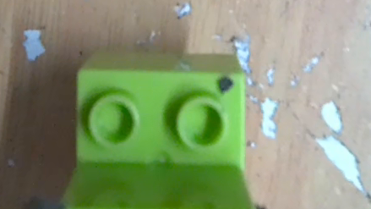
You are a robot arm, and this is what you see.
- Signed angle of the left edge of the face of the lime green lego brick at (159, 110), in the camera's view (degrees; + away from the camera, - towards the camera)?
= -1
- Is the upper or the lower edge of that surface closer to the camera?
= the upper edge
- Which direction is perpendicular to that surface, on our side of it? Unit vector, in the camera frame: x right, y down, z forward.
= (0.07, 0.18, -0.98)
